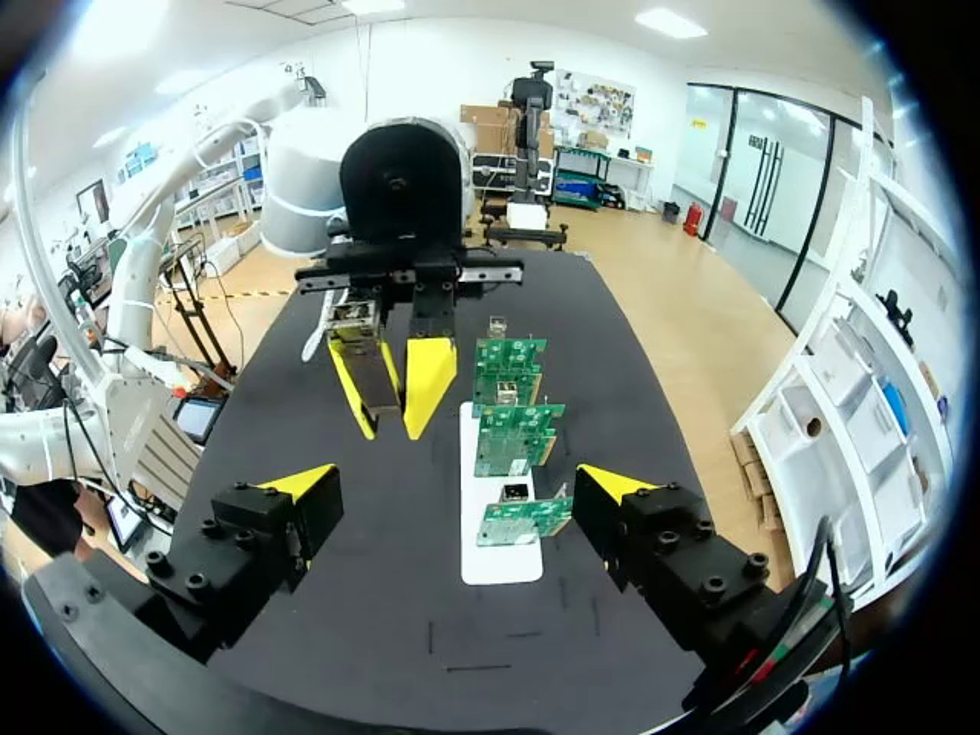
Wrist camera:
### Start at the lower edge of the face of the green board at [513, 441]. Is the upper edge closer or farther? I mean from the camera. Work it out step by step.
Normal (right, down, forward): [0.06, 0.71, -0.70]
Result: closer

